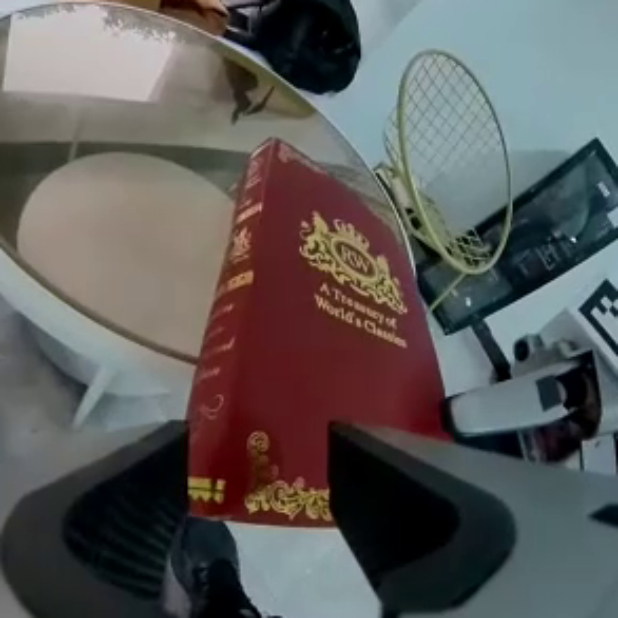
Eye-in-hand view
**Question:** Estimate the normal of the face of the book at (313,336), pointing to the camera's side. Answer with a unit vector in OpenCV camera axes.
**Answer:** (0.63, -0.43, -0.65)

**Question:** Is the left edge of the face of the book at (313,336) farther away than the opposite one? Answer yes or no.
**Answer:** No

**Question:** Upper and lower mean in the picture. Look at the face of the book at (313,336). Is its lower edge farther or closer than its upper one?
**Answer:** Closer

